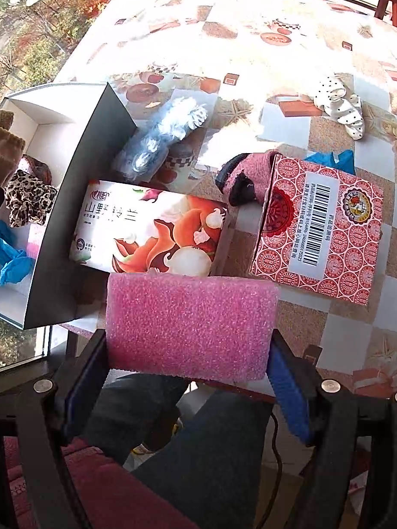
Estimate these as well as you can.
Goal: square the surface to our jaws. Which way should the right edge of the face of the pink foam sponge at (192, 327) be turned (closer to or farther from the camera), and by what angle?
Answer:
Turn it farther from the camera by 4 degrees
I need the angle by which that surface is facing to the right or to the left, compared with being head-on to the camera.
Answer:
Left by 3 degrees
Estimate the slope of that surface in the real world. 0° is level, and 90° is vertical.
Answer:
8 degrees
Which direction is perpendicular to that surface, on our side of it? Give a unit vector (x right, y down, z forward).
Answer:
(-0.02, 0.01, -1.00)
